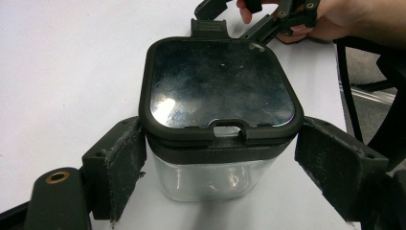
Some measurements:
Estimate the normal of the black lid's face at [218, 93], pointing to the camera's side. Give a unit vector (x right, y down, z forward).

x=0.07, y=-0.58, z=-0.81

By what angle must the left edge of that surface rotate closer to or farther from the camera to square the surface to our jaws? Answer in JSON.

{"turn": "farther", "degrees": 4}

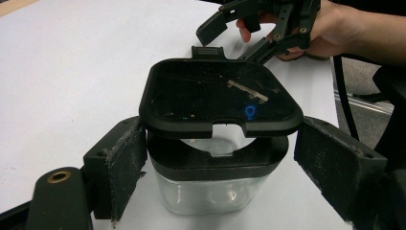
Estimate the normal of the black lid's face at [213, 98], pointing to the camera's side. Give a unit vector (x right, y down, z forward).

x=0.03, y=-0.74, z=-0.68

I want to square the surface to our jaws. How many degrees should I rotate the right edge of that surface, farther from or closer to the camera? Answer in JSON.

{"turn": "closer", "degrees": 2}

